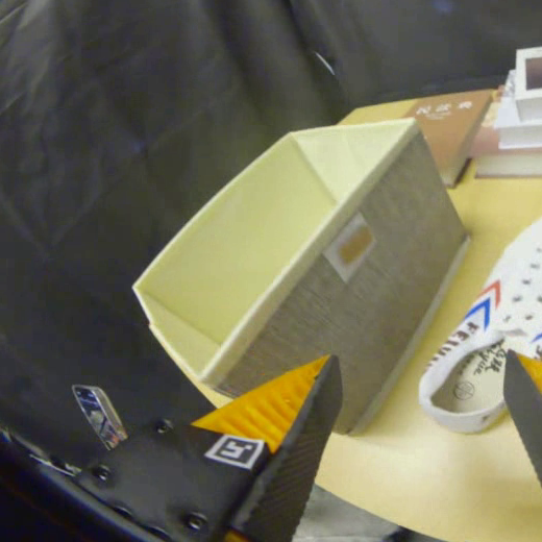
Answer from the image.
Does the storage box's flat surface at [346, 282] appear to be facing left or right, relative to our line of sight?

right

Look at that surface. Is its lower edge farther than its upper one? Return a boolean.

true

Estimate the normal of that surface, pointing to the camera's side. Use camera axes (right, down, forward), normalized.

(0.56, 0.21, -0.80)

